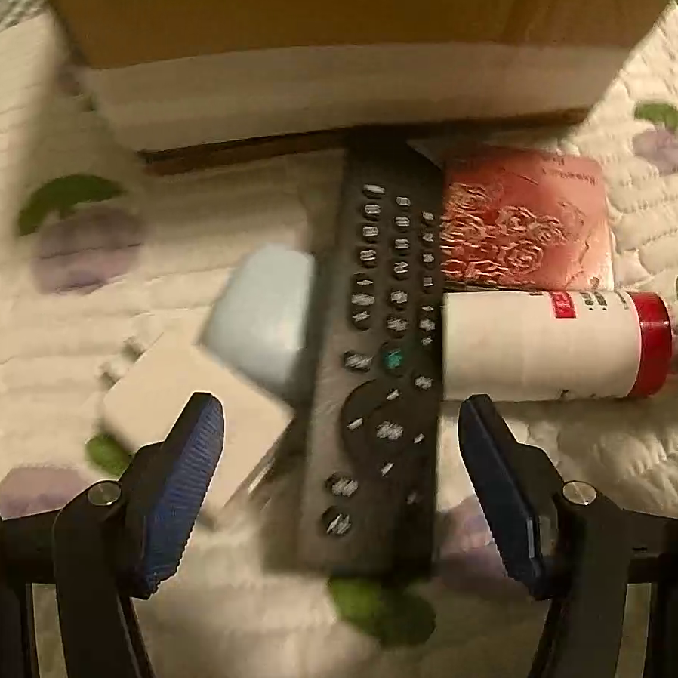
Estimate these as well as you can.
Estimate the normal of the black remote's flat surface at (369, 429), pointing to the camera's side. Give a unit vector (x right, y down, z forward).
(0.10, -0.33, -0.94)
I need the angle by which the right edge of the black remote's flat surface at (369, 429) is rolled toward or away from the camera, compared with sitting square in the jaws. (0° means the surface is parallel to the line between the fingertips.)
Away by 5°
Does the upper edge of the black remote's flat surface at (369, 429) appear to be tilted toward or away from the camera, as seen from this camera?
Away
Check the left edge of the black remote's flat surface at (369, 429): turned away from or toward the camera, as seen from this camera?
Toward
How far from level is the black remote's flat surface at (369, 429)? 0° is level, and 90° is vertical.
10°
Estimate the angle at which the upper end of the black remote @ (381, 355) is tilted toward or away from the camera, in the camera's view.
Away by 25°
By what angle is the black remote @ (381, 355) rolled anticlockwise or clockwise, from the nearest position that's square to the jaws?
Clockwise by 7°
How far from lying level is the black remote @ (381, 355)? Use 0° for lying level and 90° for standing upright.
2°
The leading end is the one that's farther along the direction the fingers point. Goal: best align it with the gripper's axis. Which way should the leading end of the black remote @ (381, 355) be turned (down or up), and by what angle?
Turn it down by 46°
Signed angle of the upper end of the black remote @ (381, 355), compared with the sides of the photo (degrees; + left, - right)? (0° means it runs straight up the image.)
-3
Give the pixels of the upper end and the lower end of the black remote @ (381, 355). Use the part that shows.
(390, 134) and (364, 575)
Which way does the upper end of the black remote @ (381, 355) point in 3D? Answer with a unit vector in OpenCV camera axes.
(0.09, -0.93, 0.37)
